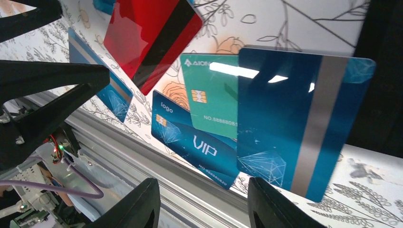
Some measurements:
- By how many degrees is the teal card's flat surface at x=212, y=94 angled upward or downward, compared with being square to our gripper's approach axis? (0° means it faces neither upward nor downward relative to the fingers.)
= 9 degrees downward
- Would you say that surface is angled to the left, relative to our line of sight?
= Yes
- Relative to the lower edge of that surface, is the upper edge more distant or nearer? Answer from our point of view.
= Nearer
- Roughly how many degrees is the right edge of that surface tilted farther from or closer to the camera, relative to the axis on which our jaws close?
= 33 degrees closer to the camera
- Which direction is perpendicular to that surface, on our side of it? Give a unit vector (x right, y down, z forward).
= (-0.56, 0.48, -0.67)
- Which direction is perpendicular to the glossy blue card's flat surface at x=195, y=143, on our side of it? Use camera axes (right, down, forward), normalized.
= (-0.56, 0.48, -0.67)
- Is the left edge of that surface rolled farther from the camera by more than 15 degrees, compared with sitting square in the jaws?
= Yes
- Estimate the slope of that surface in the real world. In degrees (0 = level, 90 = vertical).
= 1 degree
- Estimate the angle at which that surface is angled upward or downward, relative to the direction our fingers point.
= 10 degrees downward
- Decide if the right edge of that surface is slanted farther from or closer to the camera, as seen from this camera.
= Closer to the camera
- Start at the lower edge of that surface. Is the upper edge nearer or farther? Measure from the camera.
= Nearer
